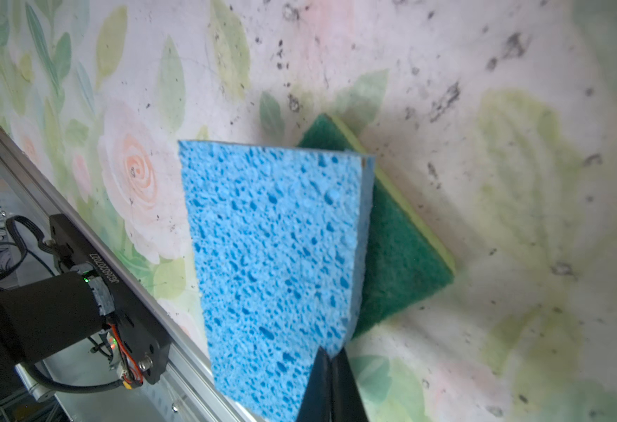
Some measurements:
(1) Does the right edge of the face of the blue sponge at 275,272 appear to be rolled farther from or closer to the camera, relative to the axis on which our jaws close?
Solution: closer
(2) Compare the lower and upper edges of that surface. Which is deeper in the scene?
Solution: lower
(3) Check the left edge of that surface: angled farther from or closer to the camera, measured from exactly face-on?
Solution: farther
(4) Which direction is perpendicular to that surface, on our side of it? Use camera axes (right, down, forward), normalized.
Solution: [-0.48, 0.21, -0.85]
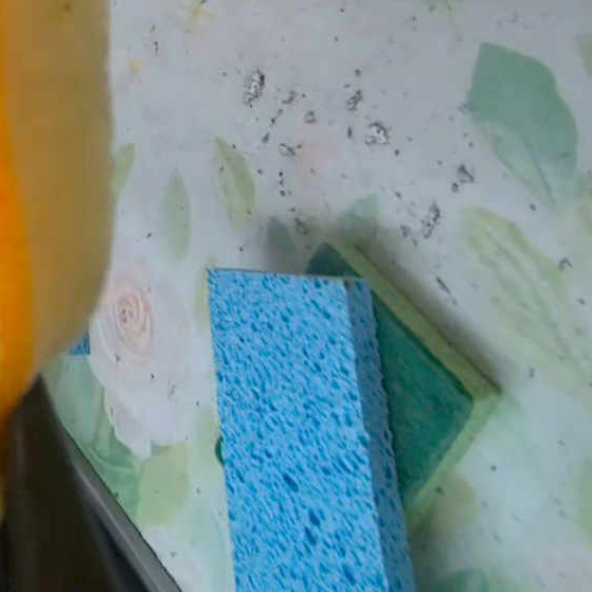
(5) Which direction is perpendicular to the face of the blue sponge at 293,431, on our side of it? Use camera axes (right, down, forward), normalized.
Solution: [-0.69, 0.10, -0.72]
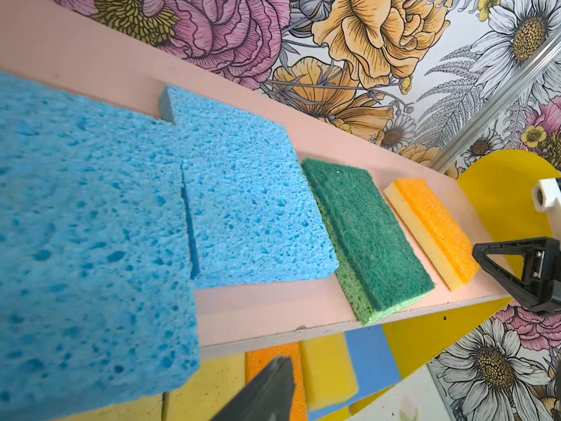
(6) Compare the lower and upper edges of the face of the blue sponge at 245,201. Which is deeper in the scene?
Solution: upper
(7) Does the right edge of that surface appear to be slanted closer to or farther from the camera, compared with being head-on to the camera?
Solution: farther
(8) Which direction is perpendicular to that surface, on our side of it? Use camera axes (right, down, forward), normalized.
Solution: [0.45, -0.61, -0.65]
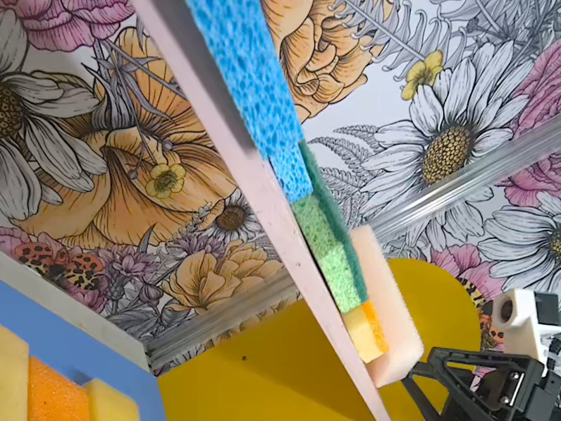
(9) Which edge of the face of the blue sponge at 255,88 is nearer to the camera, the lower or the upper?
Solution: upper
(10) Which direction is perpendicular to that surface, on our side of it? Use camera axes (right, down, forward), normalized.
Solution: [0.40, 0.68, -0.62]
